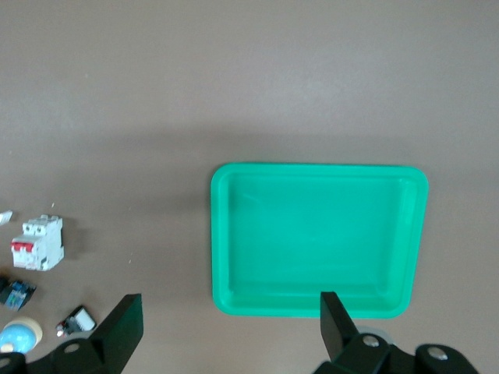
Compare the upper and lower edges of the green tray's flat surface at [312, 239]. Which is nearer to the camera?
The upper edge

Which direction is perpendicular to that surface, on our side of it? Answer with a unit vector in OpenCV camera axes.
x=-0.03, y=0.24, z=-0.97

